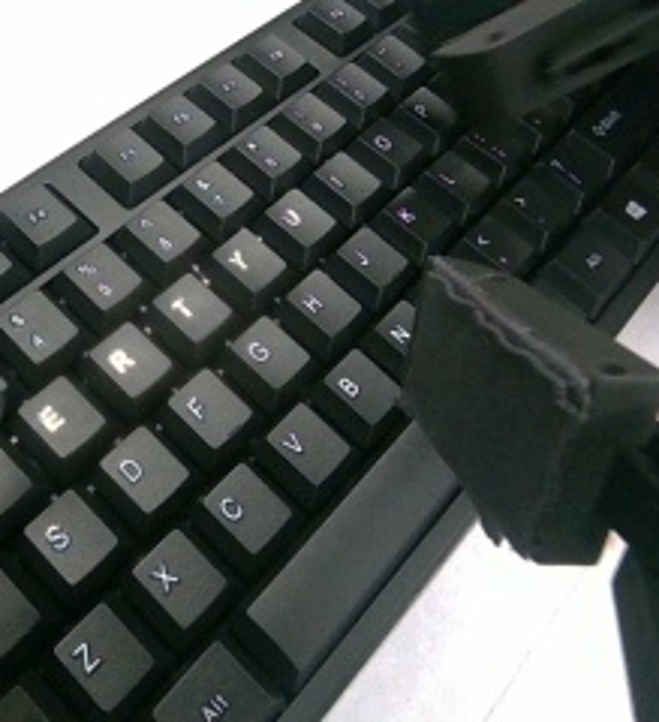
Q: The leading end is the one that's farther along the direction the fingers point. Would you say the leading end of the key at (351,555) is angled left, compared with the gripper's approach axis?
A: No.
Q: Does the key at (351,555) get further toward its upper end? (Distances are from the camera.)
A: Yes.
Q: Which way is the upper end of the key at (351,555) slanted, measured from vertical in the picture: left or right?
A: Right.
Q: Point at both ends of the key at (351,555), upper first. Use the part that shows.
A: (440,445) and (260,667)
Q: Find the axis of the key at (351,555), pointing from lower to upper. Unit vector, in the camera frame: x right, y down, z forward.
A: (0.58, -0.61, 0.54)
